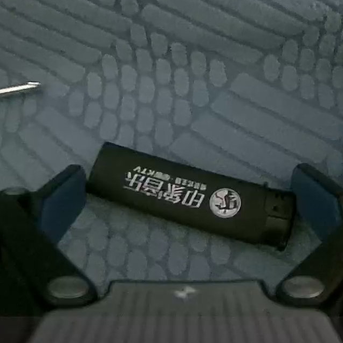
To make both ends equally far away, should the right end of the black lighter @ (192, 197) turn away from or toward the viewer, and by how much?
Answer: Turn it away from the viewer by 6 degrees
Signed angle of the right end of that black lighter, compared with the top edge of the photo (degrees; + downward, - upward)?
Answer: 16
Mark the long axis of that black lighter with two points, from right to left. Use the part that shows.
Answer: (292, 224) and (92, 165)
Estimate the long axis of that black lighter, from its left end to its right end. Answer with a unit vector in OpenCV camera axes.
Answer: (0.94, 0.29, -0.16)
